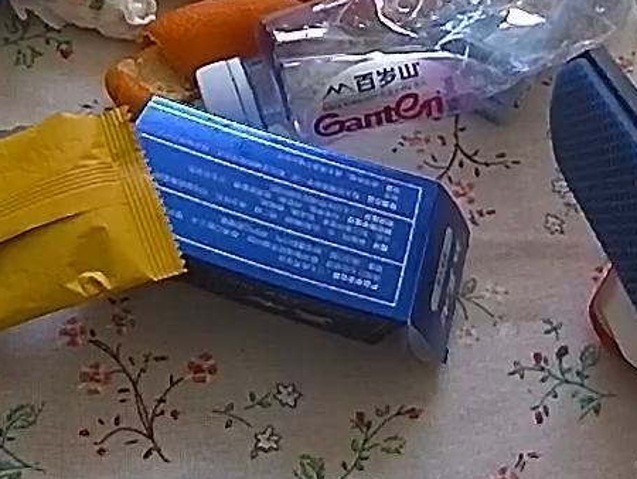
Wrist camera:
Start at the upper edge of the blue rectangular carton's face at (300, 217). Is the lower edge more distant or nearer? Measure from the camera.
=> nearer
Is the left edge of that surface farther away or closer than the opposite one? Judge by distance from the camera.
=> closer
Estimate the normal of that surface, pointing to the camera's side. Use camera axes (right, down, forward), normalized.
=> x=0.22, y=-0.41, z=-0.89
